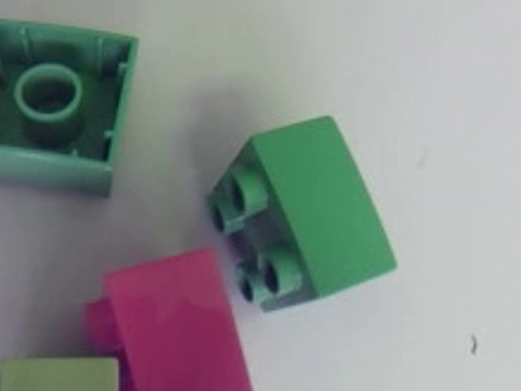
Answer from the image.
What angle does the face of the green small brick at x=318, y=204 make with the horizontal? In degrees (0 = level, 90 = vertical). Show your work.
Normal (right, down, forward): [0.29, -0.28, -0.92]
Up: [0.31, -0.29, -0.90]
Result: 1°.
